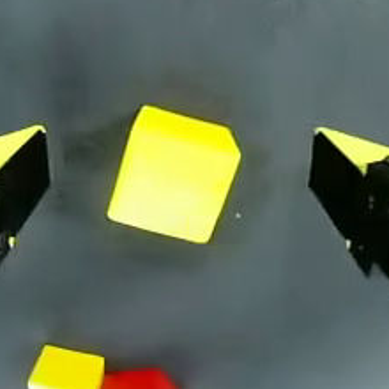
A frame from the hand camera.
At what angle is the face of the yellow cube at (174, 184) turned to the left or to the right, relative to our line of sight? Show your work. Normal (right, down, forward): (0.05, 0.43, -0.90)
Result: 0°.
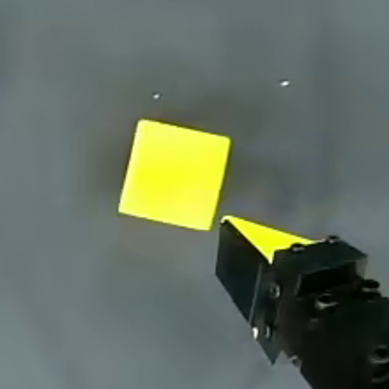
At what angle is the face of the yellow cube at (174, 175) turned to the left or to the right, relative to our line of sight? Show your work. Normal (right, down, forward): (0.14, 0.09, -0.99)
Result: 5° right.
